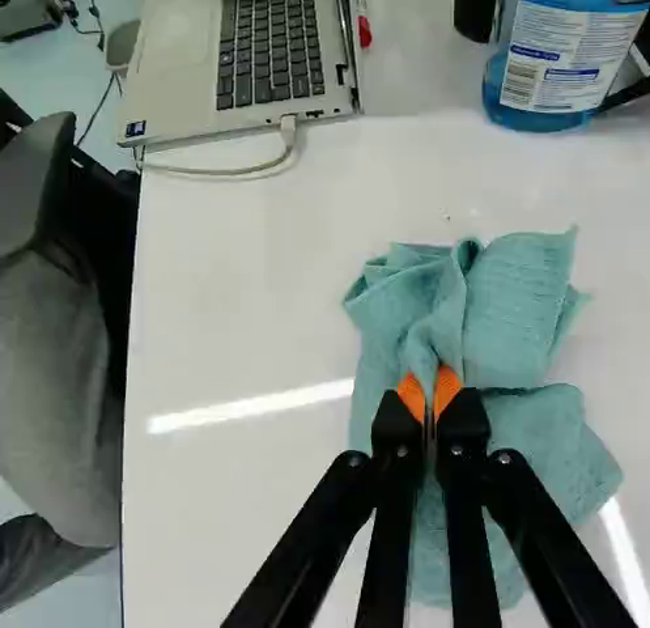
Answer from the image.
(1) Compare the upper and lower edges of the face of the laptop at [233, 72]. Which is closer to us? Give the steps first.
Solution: Normal (right, down, forward): [-0.26, -0.32, -0.91]
Result: Lower
